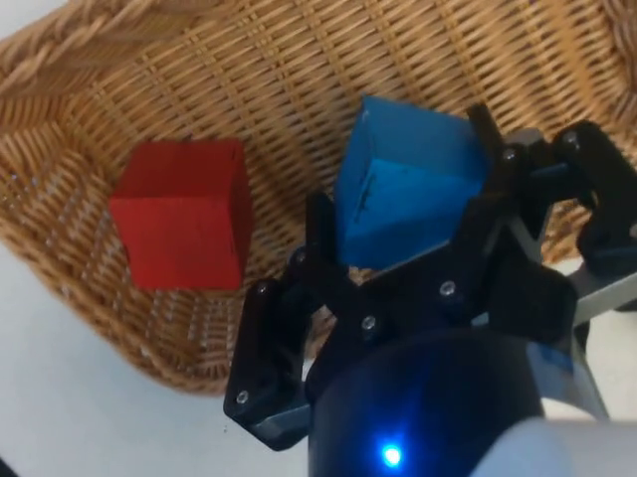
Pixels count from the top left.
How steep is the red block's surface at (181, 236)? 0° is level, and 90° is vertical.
4°

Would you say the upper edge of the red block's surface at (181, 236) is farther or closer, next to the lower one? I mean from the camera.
closer

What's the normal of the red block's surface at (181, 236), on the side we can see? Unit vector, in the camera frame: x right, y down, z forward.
[-0.01, 0.56, -0.83]

